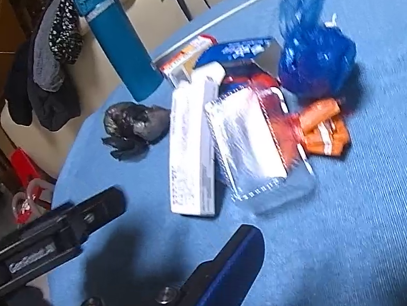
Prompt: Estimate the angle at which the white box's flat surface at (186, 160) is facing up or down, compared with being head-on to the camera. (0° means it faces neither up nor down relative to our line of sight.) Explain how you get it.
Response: Normal (right, down, forward): (-0.75, -0.09, -0.66)
Result: up by 7°

